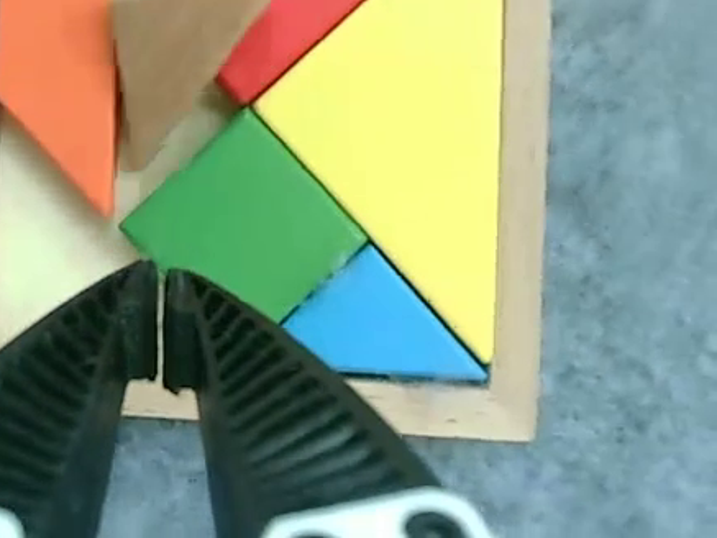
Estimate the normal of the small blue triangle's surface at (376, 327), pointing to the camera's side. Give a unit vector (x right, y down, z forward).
[0.19, 0.13, -0.97]
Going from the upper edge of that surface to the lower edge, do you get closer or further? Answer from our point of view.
further
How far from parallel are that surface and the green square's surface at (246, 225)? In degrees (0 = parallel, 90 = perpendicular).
2°
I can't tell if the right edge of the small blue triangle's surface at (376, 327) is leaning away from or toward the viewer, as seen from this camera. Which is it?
away
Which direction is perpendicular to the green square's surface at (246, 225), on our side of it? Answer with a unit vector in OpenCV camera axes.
[0.15, 0.12, -0.98]
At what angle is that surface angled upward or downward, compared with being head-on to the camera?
down by 4°
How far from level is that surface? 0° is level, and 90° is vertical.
2°
